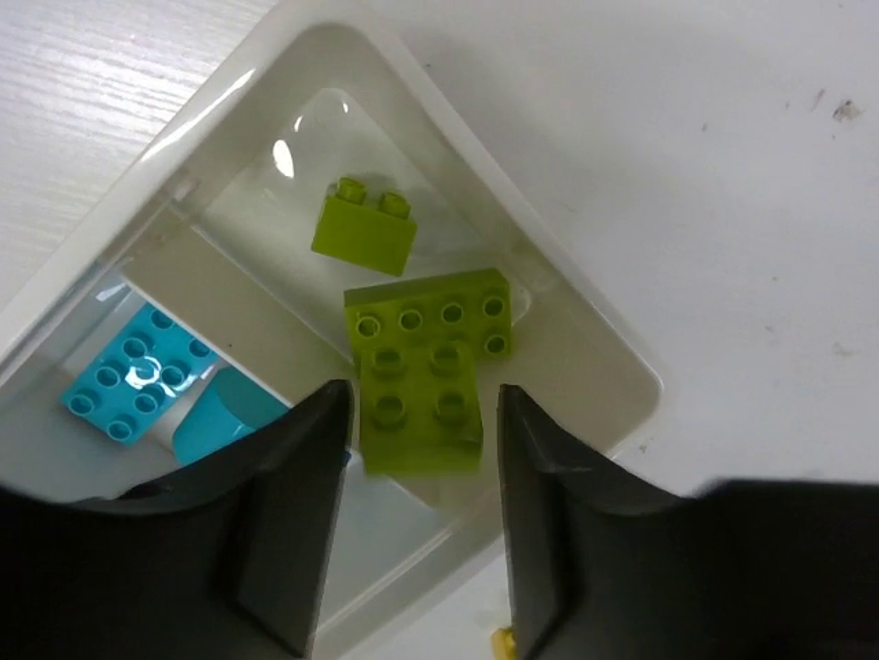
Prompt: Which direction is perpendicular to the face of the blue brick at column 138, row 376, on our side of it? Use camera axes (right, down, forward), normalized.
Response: [0.03, 0.38, -0.92]

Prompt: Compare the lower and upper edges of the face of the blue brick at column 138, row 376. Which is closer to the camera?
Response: the upper edge

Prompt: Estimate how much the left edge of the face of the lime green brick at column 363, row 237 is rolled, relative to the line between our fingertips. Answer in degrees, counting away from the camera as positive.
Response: -9

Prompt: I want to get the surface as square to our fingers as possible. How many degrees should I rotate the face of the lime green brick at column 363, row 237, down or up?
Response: turn it down by 31 deg

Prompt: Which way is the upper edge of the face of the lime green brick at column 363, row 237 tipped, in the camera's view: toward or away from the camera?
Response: toward the camera

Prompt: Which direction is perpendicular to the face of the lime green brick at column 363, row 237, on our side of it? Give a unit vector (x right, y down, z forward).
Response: [0.15, 0.32, -0.94]

